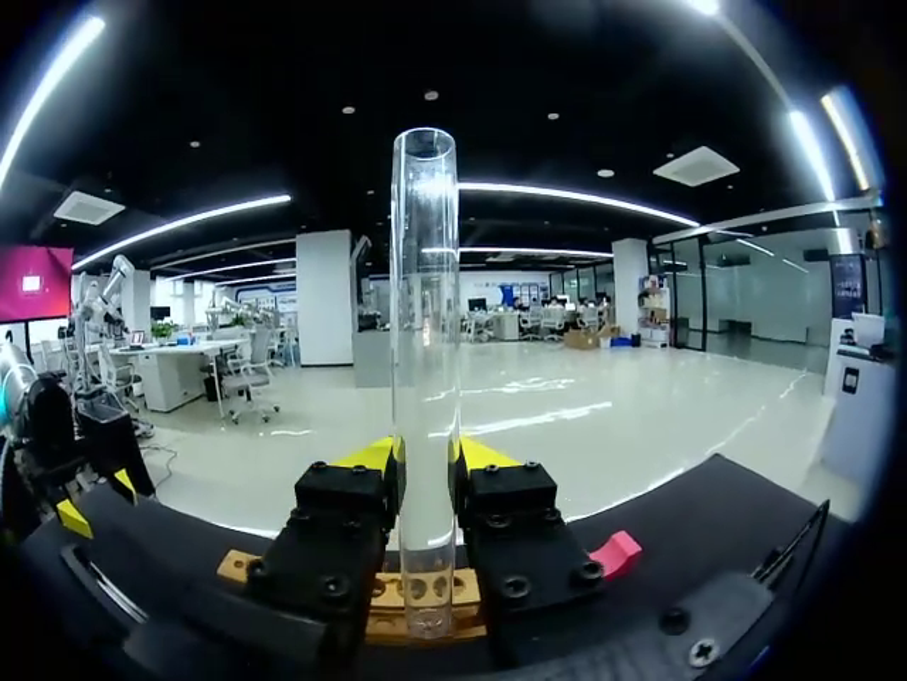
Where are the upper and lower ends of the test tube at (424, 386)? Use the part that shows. (425, 128) and (430, 637)
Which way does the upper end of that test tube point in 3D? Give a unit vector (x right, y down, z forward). (-0.01, -1.00, 0.02)
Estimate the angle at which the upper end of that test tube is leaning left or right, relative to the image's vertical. Left by 1 deg.
